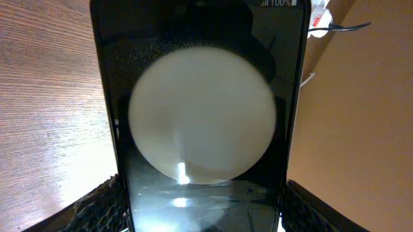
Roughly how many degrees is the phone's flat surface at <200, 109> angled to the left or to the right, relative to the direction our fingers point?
To the right by 2 degrees.
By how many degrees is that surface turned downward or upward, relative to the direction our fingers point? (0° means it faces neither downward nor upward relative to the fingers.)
Upward by 7 degrees.
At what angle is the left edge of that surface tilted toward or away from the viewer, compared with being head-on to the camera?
0 degrees.
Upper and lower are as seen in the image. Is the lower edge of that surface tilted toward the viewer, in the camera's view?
No.
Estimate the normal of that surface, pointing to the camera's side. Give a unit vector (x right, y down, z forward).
(0.03, 0.32, -0.95)
